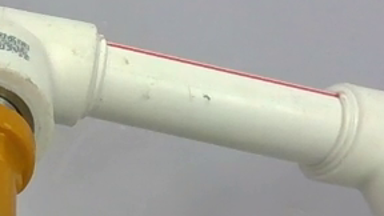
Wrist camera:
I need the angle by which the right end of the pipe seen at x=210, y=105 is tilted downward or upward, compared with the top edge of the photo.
Downward by 13°
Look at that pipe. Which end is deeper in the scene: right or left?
The right end
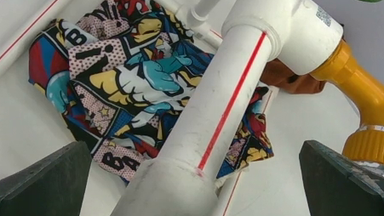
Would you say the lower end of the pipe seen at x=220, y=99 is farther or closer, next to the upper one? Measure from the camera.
Closer
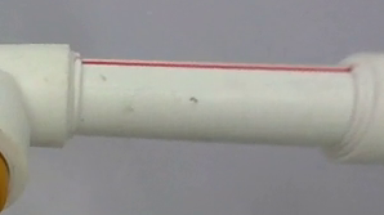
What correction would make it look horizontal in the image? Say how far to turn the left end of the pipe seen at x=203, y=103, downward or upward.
Turn it downward by 3°
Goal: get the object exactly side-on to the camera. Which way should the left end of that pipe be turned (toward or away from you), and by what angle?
Turn it away from me by 16°
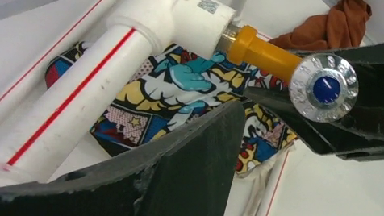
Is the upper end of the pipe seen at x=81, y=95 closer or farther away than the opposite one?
Farther away
